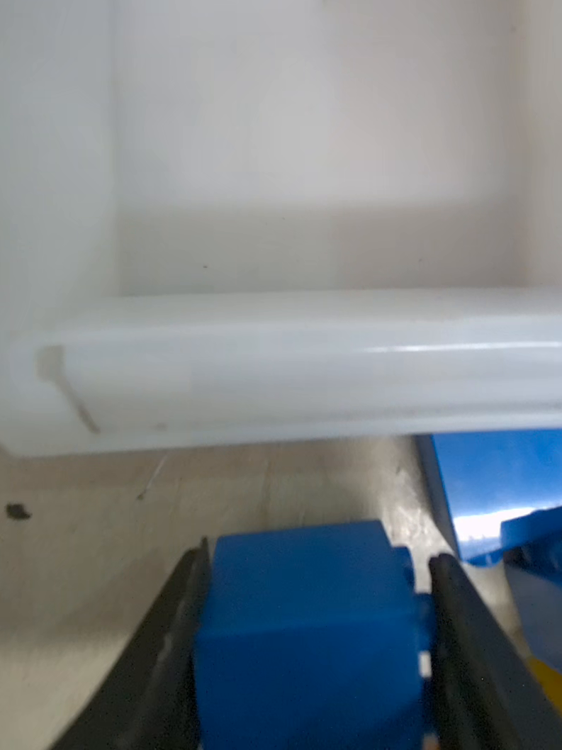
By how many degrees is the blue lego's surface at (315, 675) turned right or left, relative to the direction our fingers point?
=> right by 2°
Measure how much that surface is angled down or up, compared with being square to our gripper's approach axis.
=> up by 28°
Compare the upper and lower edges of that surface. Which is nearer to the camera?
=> upper
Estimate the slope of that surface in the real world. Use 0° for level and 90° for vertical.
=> 5°
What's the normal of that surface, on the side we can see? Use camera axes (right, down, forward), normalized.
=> [-0.06, 0.09, -0.99]
